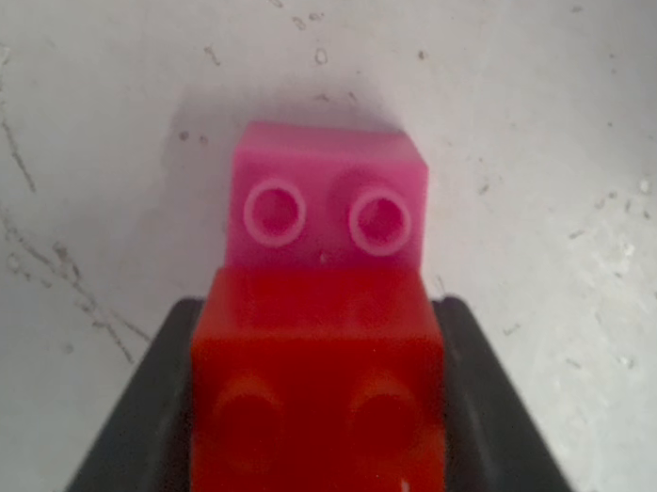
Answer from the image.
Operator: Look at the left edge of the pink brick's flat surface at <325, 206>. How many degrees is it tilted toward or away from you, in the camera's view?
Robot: away by 2°
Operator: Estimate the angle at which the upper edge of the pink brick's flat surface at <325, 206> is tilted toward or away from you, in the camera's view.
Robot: toward by 14°
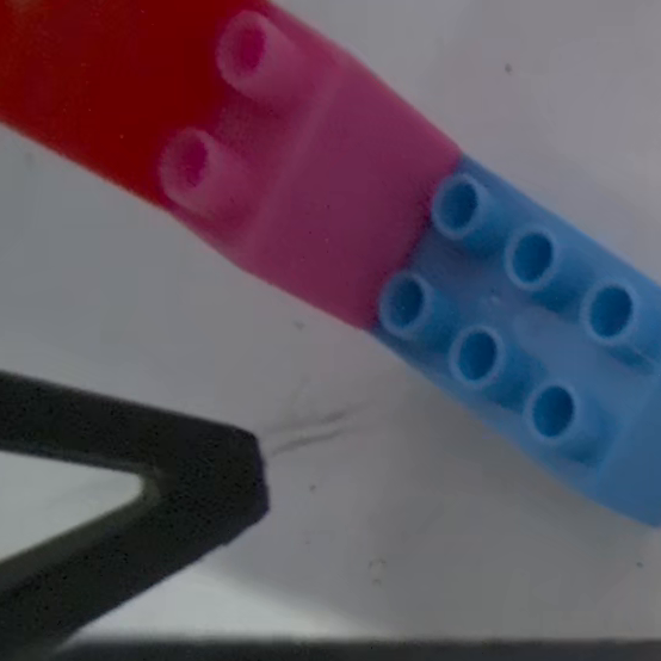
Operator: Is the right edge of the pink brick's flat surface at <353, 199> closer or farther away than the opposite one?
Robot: farther away
